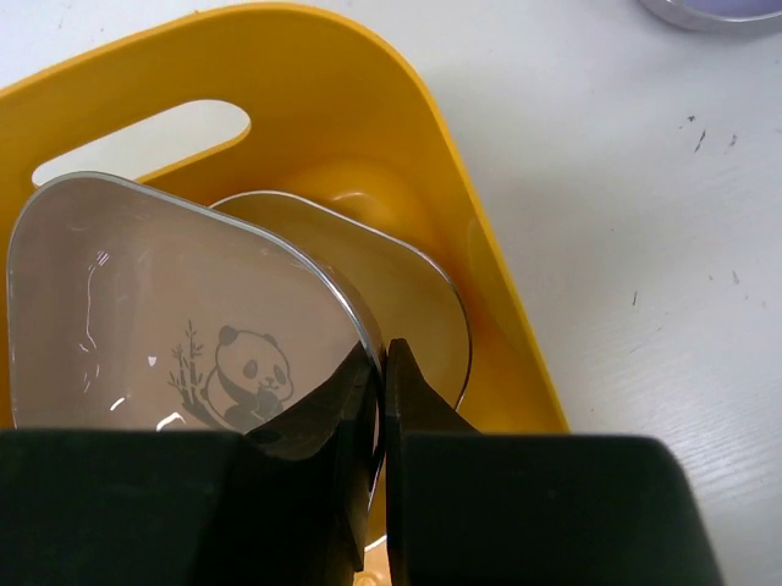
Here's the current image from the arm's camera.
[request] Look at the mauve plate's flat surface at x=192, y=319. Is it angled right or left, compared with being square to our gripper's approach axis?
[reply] left
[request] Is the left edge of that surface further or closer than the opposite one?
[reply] further
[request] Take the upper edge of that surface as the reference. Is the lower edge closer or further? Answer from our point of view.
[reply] further
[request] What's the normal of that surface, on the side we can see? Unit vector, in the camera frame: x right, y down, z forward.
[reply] (-0.24, 0.18, -0.95)
